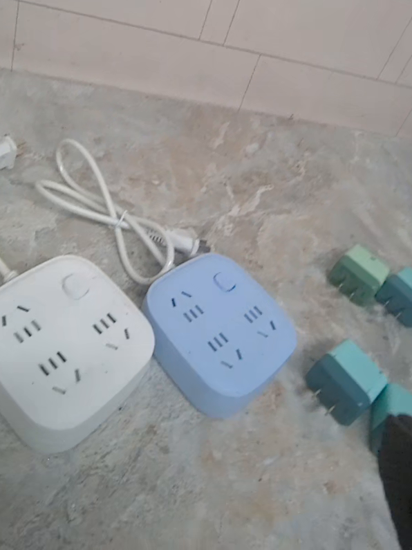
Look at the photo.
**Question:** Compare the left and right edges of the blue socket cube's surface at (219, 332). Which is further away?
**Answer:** the right edge

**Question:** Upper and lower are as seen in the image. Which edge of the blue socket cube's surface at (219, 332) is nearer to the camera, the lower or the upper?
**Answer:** the lower edge

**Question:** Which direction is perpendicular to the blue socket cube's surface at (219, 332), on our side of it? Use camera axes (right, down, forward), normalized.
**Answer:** x=0.34, y=-0.64, z=-0.69

